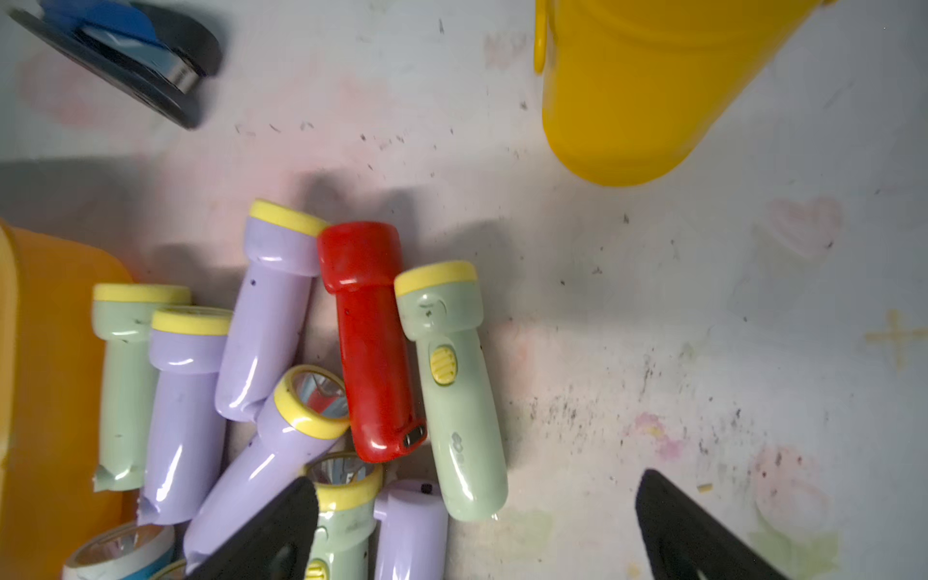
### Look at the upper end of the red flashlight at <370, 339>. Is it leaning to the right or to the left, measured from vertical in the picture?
left

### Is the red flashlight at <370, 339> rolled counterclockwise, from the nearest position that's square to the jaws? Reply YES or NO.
YES

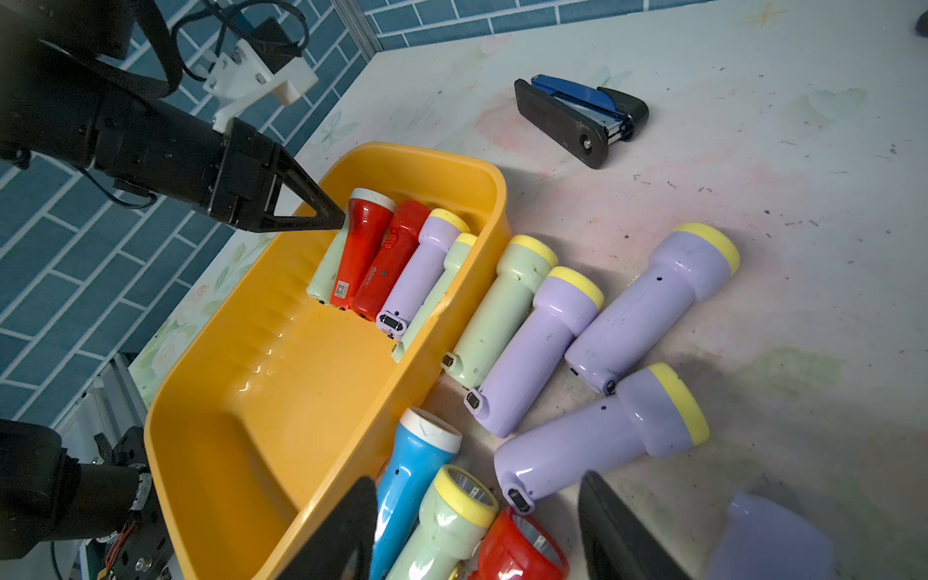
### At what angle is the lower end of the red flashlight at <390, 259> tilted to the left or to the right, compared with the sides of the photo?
left by 26°

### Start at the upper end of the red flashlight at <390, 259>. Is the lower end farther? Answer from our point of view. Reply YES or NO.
NO

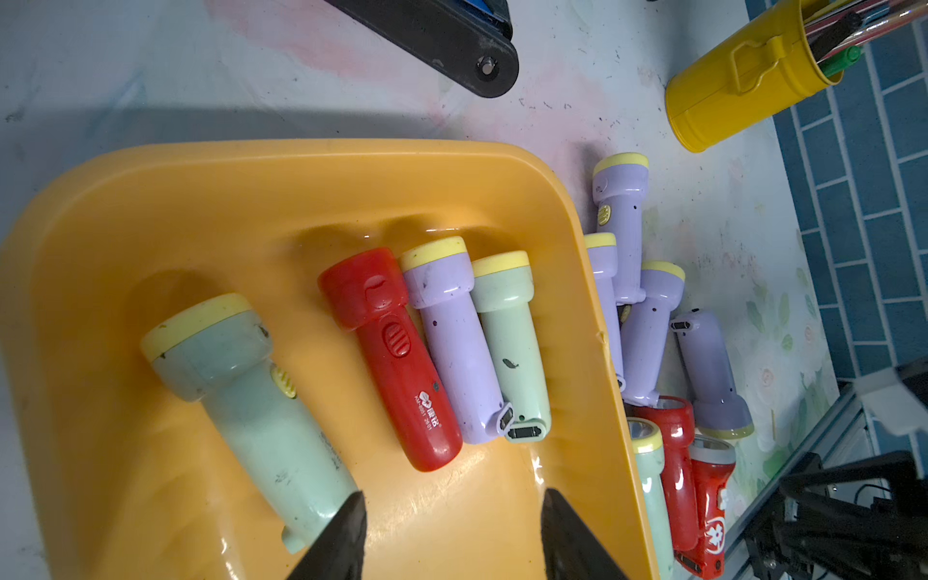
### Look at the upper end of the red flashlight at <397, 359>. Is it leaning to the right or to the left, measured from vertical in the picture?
left

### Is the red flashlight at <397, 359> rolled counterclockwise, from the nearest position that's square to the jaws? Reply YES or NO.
YES

